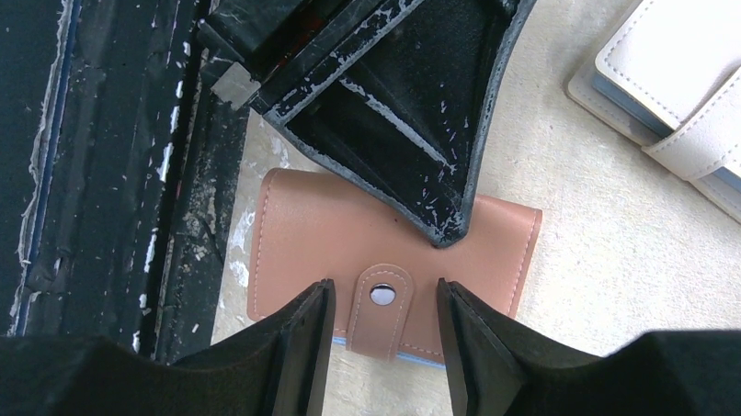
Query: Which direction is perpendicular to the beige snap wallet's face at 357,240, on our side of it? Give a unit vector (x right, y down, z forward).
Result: [-0.09, 0.07, -0.99]
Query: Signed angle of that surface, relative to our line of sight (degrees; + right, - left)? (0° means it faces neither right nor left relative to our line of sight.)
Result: -7
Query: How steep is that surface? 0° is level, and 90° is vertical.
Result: 4 degrees
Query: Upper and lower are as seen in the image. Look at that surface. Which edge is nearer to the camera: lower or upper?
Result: Upper
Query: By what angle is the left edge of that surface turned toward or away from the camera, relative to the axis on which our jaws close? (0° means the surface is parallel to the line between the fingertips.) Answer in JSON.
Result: {"direction": "away", "degrees": 3}
